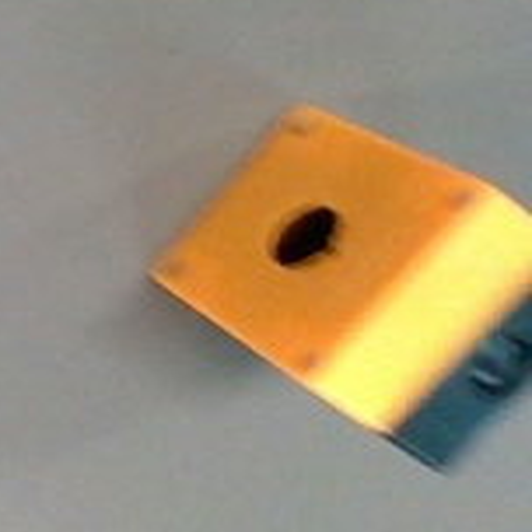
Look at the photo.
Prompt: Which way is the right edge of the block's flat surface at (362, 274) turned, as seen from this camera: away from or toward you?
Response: Toward

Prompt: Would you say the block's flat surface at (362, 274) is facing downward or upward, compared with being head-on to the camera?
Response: Up

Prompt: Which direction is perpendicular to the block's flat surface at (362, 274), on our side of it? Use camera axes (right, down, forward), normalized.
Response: [-0.54, -0.45, -0.71]

